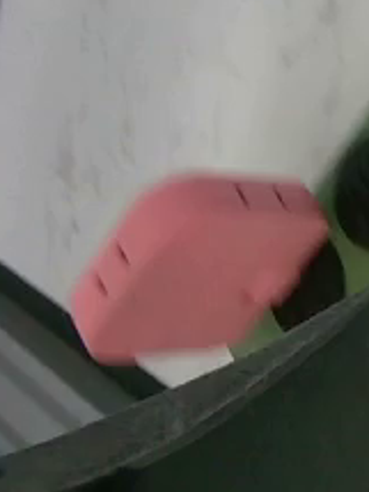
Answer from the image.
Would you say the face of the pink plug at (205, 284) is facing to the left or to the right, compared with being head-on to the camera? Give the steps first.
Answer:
Normal (right, down, forward): x=0.35, y=0.70, z=-0.62
Result: right
